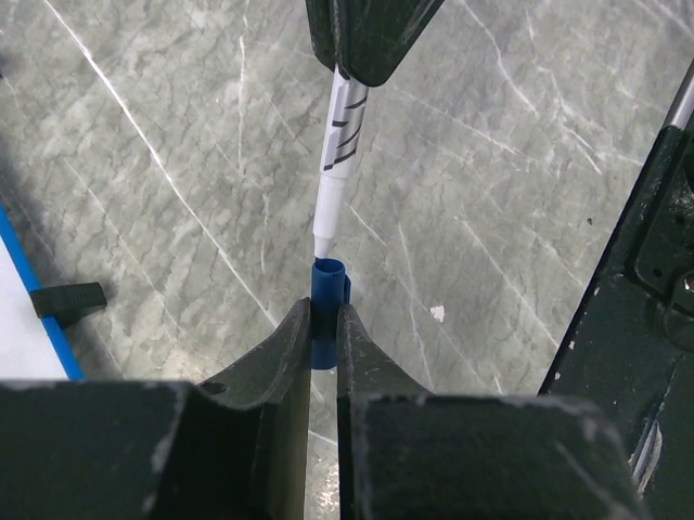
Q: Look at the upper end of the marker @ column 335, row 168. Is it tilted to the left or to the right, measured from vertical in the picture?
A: right
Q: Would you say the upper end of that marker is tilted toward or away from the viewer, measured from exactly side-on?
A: toward
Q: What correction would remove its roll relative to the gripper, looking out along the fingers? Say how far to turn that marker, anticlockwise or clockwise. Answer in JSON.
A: {"turn": "anticlockwise", "degrees": 11}
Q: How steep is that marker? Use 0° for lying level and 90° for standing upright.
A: 45°
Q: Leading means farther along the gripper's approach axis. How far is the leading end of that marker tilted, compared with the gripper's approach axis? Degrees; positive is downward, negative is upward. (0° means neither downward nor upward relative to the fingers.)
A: -72
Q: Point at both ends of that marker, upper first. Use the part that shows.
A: column 354, row 71 and column 318, row 258
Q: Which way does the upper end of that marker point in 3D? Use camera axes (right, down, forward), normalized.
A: x=0.19, y=-0.83, z=-0.52
